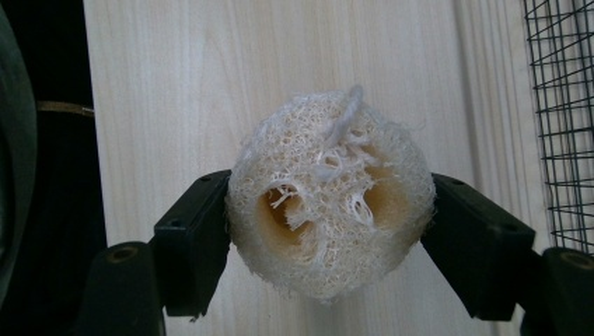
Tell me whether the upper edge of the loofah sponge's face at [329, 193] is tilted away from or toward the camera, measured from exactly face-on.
Toward the camera
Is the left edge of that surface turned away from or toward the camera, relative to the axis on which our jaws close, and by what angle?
Toward the camera by 2 degrees
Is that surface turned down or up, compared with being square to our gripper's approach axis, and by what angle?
Up by 8 degrees
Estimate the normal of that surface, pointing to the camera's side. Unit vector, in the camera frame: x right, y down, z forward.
(0.05, 0.17, -0.98)
